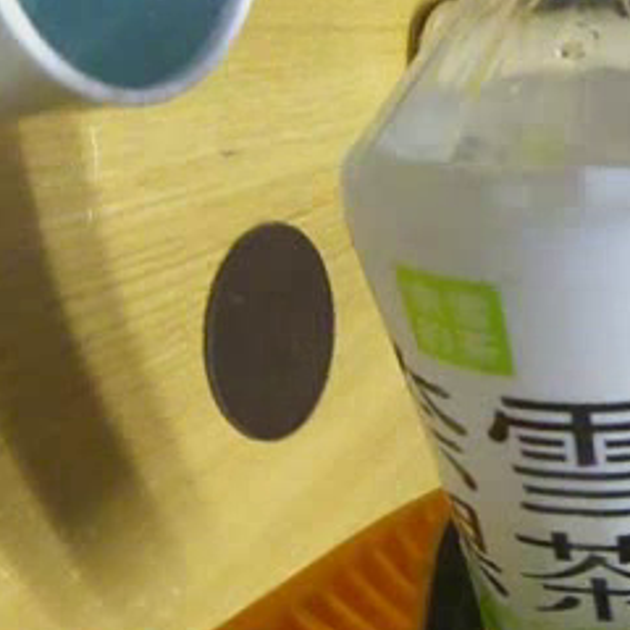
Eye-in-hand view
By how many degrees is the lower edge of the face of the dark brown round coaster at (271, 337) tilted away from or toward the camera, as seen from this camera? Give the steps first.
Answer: Normal (right, down, forward): x=0.87, y=0.02, z=-0.50
Result: away by 4°
